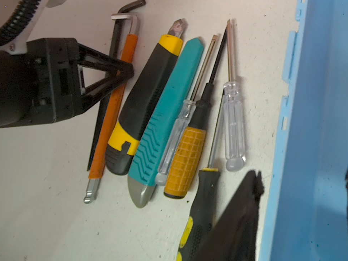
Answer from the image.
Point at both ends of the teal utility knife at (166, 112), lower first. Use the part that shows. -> (127, 205) and (197, 38)
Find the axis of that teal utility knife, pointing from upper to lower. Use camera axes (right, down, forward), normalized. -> [-0.32, 0.94, 0.07]
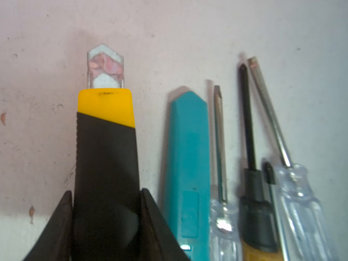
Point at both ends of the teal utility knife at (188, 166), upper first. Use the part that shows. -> (189, 91) and (187, 258)
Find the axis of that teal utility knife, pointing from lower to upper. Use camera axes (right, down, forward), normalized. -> [0.04, -1.00, -0.01]
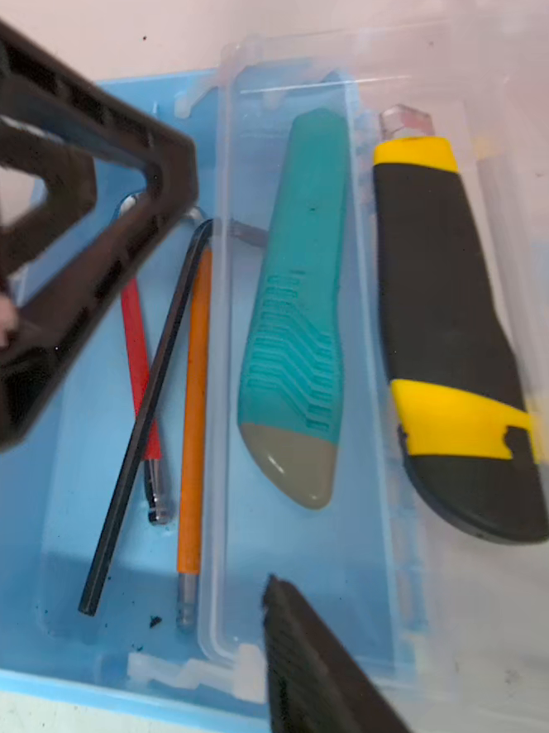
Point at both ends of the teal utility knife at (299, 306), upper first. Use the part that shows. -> (318, 108) and (280, 502)
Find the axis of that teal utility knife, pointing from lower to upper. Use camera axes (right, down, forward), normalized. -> [0.12, -0.91, 0.40]
